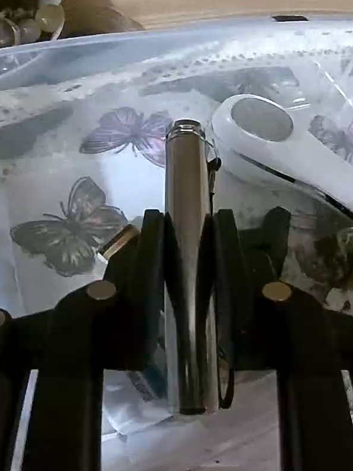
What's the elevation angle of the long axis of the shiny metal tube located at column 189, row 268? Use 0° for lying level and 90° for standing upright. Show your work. Ends: lower column 194, row 414; upper column 184, row 119
Axis, upper to lower (right, down, forward): x=0.01, y=0.94, z=-0.34
Up: x=0.14, y=-0.41, z=-0.90
Result: 4°.
